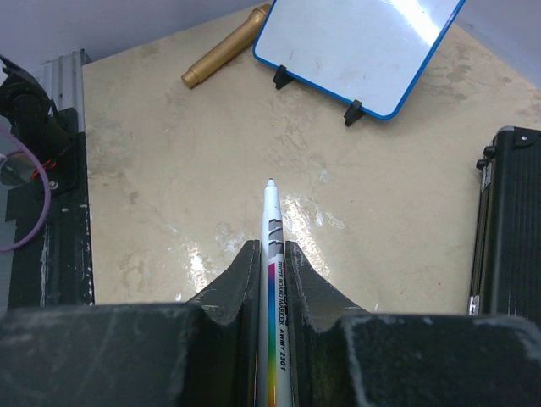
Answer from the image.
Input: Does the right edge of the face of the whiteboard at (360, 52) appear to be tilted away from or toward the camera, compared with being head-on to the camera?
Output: Toward.
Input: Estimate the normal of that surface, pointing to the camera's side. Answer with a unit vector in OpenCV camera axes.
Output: (-0.55, -0.04, -0.83)
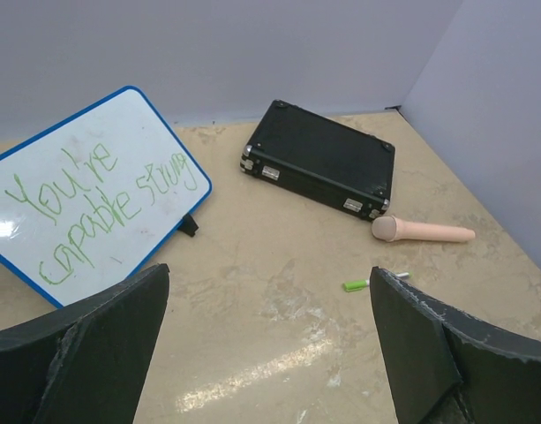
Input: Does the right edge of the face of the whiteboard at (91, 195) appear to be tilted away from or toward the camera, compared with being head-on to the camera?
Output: Away.
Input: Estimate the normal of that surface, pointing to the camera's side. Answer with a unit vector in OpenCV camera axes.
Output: (0.70, -0.18, -0.69)
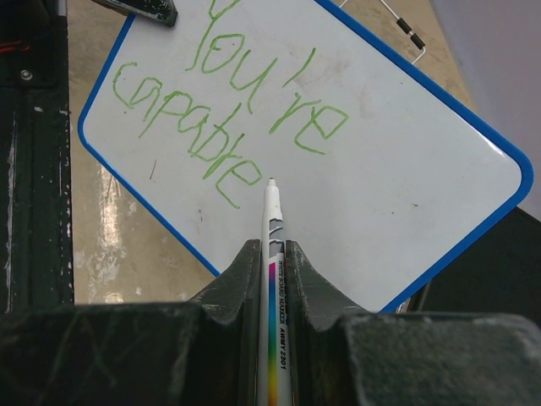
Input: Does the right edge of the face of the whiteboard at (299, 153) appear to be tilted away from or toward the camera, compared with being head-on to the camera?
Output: Toward.
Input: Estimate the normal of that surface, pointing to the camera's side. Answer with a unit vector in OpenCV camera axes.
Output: (-0.33, 0.12, -0.94)
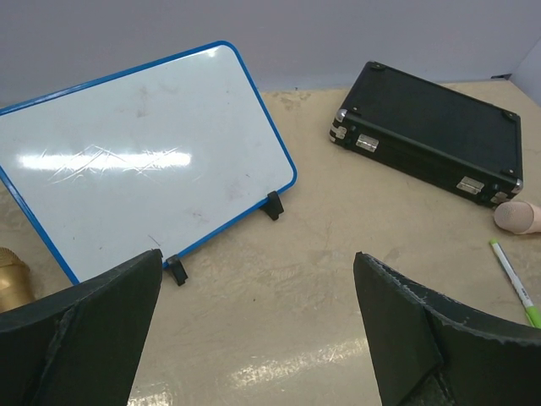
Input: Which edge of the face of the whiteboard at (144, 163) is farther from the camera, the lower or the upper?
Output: Upper.
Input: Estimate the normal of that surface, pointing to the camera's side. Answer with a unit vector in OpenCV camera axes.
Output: (0.47, -0.09, -0.88)
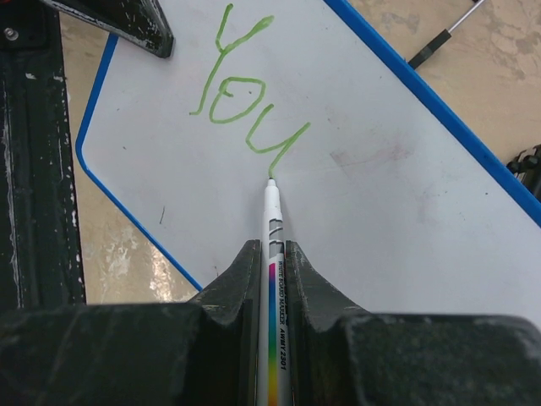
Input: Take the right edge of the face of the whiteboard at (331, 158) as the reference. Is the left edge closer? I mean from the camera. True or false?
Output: False.
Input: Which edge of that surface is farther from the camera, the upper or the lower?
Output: Lower.
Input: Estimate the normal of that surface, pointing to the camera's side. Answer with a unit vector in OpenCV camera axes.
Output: (-0.44, 0.39, -0.81)
